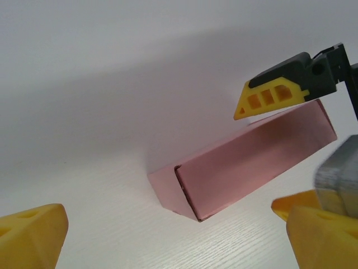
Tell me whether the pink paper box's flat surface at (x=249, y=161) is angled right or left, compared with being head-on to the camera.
Right
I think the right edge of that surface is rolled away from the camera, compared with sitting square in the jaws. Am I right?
Yes
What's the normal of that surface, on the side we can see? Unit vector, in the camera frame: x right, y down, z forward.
(0.30, -0.21, -0.93)
